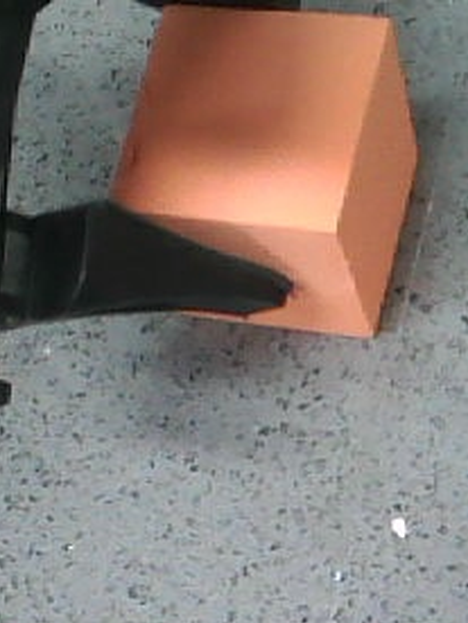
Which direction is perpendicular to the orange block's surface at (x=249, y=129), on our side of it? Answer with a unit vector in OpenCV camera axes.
[-0.26, -0.41, -0.88]
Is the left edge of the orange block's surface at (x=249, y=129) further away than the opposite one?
Yes
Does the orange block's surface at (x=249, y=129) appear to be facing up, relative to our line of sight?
Yes
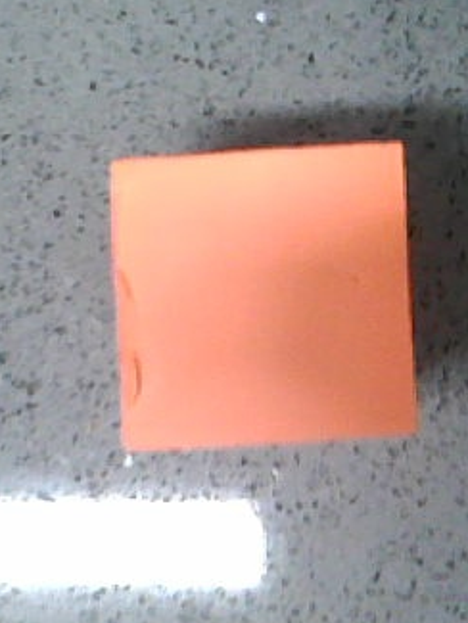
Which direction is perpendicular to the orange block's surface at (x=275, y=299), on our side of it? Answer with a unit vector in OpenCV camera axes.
[-0.07, 0.01, -1.00]
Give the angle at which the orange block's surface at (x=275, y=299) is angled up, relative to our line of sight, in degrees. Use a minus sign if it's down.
0
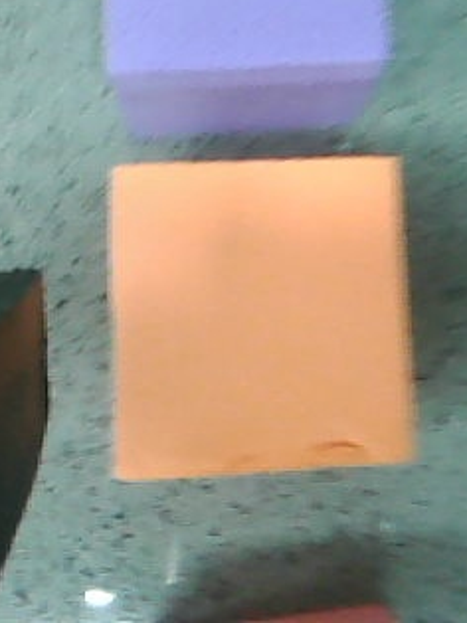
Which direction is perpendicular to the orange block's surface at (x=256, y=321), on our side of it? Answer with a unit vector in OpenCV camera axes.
[-0.01, -0.03, -1.00]
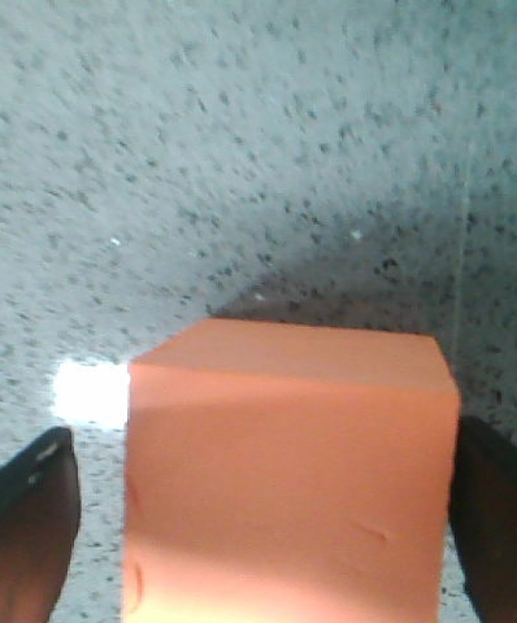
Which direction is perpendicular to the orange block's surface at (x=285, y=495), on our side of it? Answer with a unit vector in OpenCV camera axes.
[-0.17, 0.17, -0.97]
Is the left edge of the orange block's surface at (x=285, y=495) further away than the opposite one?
Yes
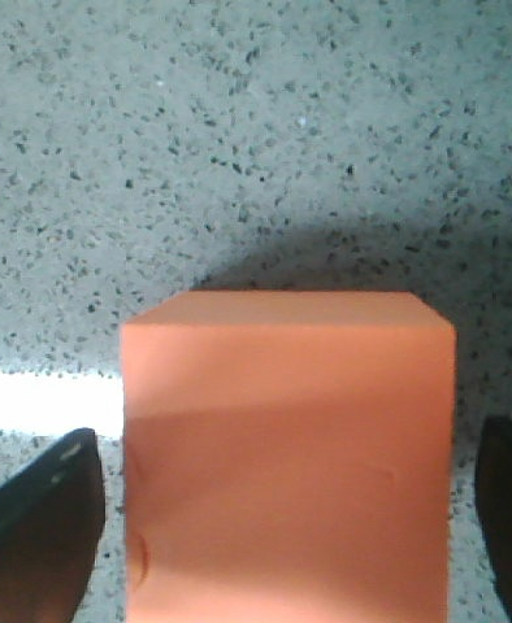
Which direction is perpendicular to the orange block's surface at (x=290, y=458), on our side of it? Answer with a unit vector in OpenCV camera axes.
[-0.10, 0.10, -0.99]
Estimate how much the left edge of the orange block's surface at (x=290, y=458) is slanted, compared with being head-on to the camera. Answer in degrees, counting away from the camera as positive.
3
